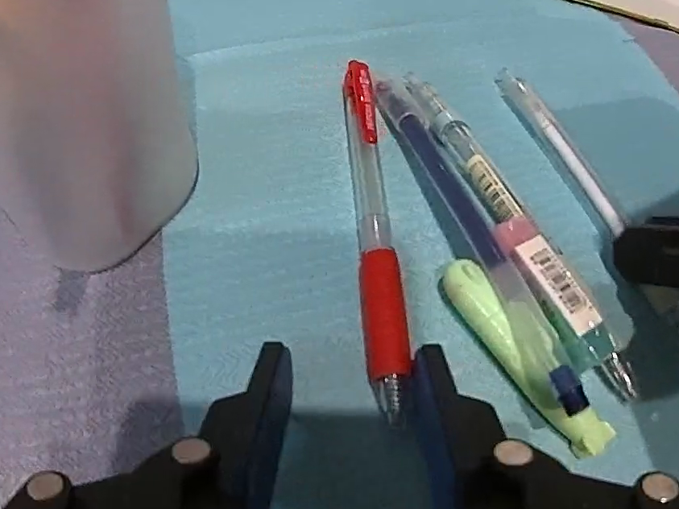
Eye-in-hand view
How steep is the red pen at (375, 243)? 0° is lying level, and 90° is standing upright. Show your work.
Ends: lower (396, 425); upper (354, 61)
Axis, upper to lower (right, down, forward): [0.05, 0.83, -0.56]
Up: [0.04, -0.51, -0.86]
Result: 3 degrees

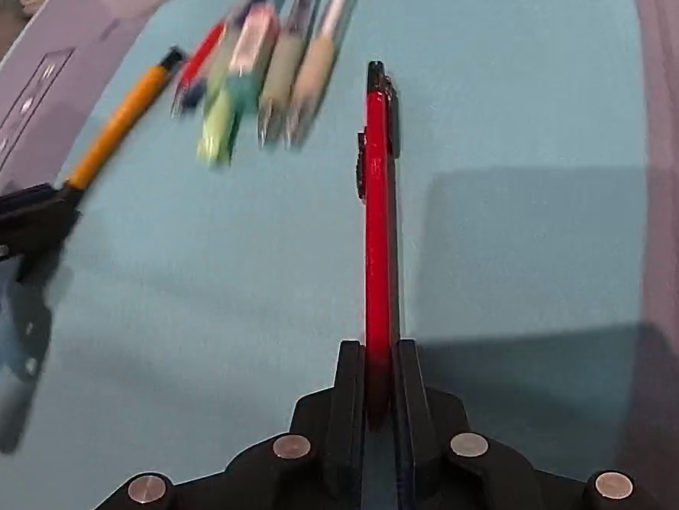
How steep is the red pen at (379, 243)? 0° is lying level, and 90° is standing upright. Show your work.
Ends: upper (380, 61); lower (378, 426)
Axis, lower to upper (right, down, forward): [0.04, -0.92, 0.38]
Up: [-0.28, -0.35, -0.90]
Result: 2 degrees

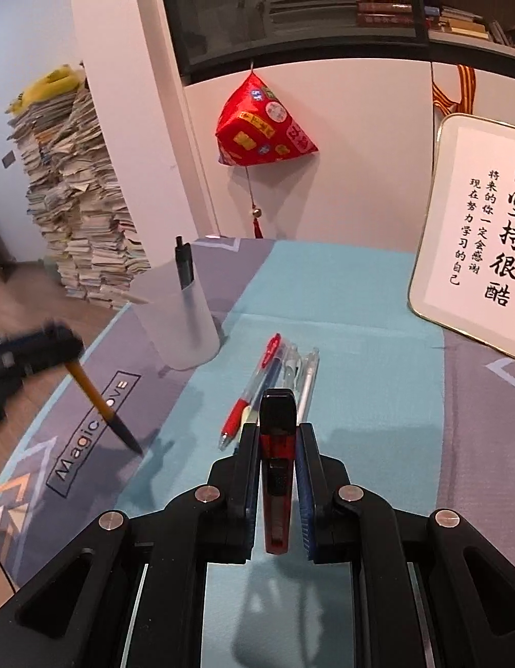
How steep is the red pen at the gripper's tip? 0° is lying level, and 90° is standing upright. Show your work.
Ends: upper (277, 388); lower (277, 554)
Axis, lower to upper (right, down, forward): [-0.02, -0.98, -0.20]
Up: [-0.18, -0.72, -0.67]
Result: 57 degrees

